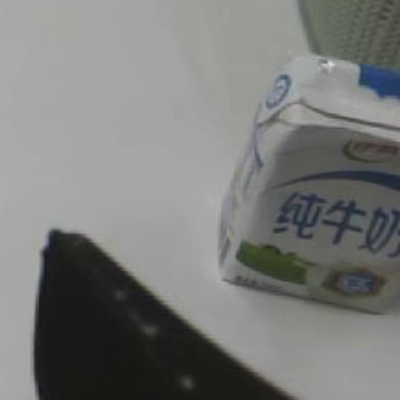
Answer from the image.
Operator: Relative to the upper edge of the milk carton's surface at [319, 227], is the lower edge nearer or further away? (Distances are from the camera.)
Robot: further away
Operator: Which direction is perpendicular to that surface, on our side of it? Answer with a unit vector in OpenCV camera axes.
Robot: [0.01, 0.76, -0.65]
